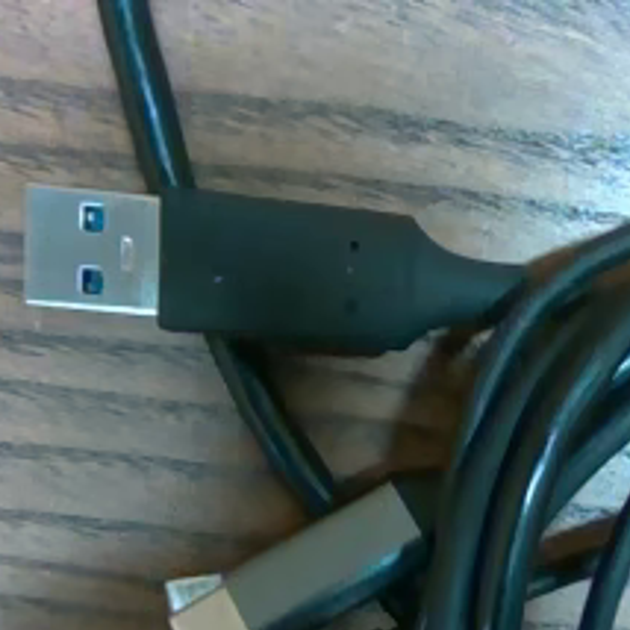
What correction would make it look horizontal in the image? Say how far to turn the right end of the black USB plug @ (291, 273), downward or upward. turn it 5° up
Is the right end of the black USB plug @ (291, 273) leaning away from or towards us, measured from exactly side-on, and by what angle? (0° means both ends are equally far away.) 5° towards
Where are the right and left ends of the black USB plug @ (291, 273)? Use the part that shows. (520, 294) and (26, 249)
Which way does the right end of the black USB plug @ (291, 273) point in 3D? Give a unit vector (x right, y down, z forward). x=1.00, y=0.05, z=-0.06
